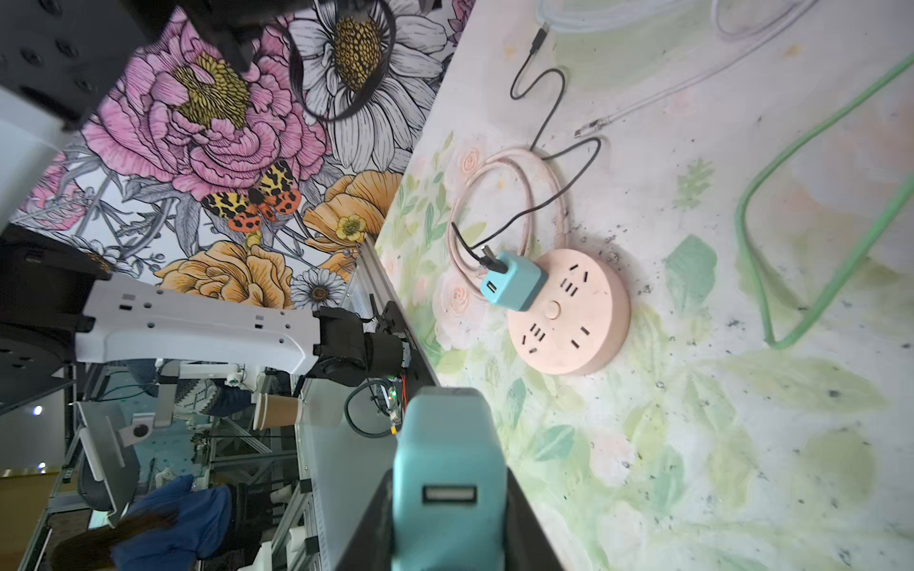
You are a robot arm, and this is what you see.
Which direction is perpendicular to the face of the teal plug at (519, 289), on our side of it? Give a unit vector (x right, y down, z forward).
(0.46, 0.53, -0.71)

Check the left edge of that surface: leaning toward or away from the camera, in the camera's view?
Toward

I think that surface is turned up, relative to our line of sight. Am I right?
No

